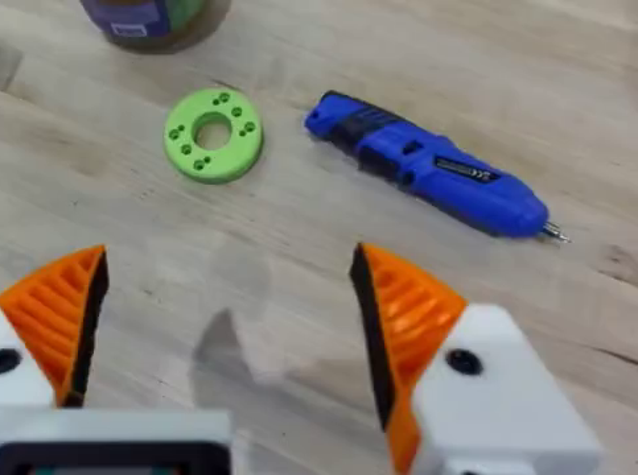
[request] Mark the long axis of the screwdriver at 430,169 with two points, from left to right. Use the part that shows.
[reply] 313,106 and 566,243
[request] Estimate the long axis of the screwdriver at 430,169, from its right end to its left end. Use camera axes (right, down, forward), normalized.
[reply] x=-0.84, y=-0.54, z=0.11
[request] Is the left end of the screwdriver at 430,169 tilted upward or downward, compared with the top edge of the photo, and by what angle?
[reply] up by 28°
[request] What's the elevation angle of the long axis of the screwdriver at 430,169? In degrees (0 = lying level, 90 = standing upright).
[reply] 4°
